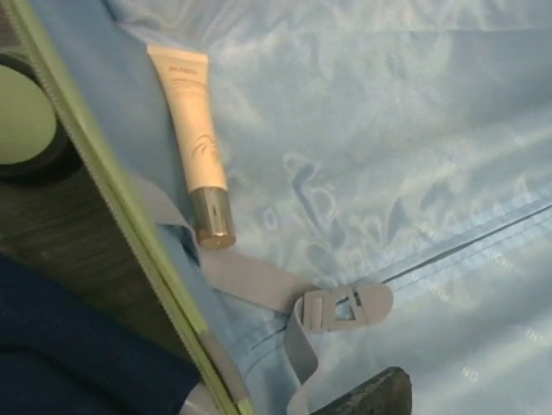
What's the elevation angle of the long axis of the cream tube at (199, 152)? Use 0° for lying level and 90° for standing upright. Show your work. Ends: upper (176, 46); lower (220, 248)
Axis, lower to upper (right, down, forward): (-0.17, -0.86, 0.49)
Up: (0.01, -0.21, -0.98)
Result: 17 deg
